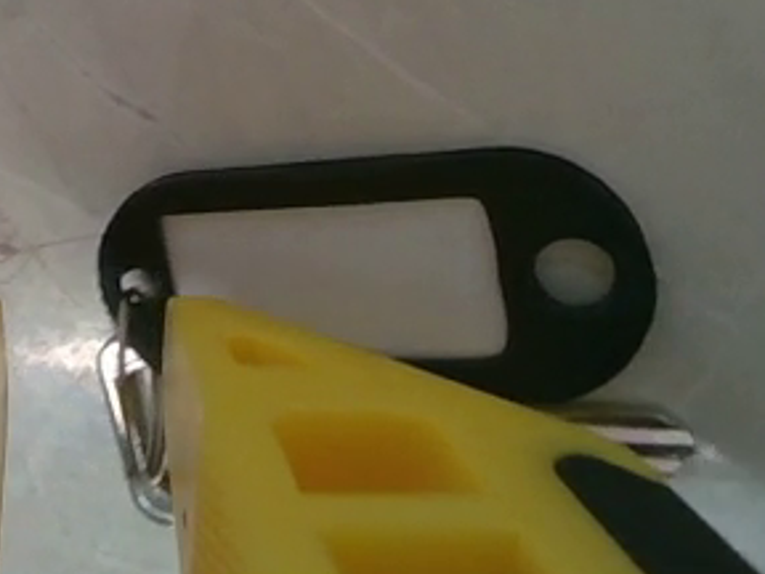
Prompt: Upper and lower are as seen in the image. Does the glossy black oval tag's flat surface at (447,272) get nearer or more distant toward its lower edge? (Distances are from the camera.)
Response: more distant

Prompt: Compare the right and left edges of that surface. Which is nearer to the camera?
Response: the right edge

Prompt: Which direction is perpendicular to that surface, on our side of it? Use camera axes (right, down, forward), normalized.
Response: [-0.19, 0.46, -0.87]

